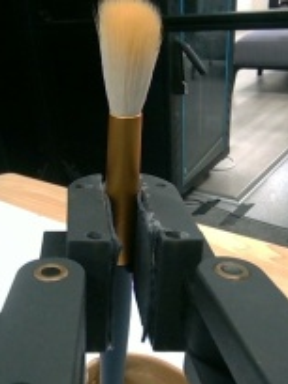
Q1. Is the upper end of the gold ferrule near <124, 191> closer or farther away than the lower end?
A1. Closer.

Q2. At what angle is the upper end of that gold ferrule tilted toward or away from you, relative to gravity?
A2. 11 degrees away.

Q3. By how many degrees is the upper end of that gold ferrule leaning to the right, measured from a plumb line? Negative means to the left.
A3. 3

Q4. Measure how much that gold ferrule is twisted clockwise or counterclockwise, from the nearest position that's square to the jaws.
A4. 2 degrees CCW.

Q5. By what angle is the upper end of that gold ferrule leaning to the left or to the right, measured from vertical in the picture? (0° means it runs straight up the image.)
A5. 0 degrees.

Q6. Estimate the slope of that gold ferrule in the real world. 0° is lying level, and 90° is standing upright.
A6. 78 degrees.

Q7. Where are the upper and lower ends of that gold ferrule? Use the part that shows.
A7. <123, 115> and <124, 264>

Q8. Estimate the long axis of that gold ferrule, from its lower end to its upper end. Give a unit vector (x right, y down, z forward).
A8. [0.00, -0.97, -0.26]

